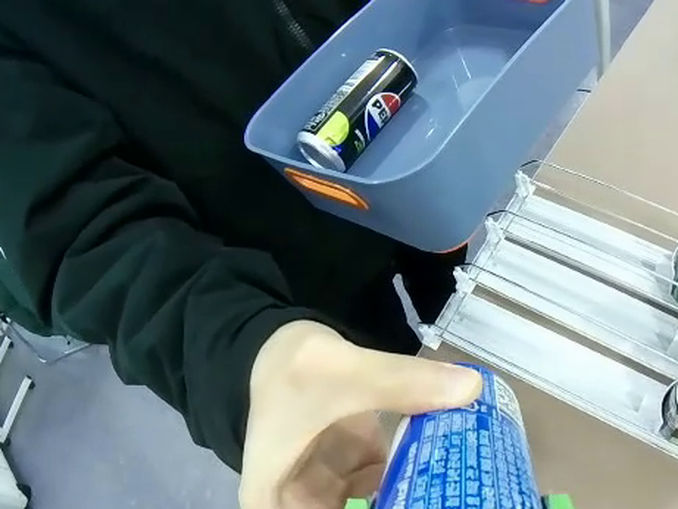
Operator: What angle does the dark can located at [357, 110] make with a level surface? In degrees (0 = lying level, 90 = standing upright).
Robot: 2 degrees
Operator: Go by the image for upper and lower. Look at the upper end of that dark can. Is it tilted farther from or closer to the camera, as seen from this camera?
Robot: farther
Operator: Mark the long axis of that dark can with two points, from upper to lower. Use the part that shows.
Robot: [405, 59] and [312, 163]
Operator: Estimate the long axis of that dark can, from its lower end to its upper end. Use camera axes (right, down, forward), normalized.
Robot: [0.58, -0.79, 0.21]
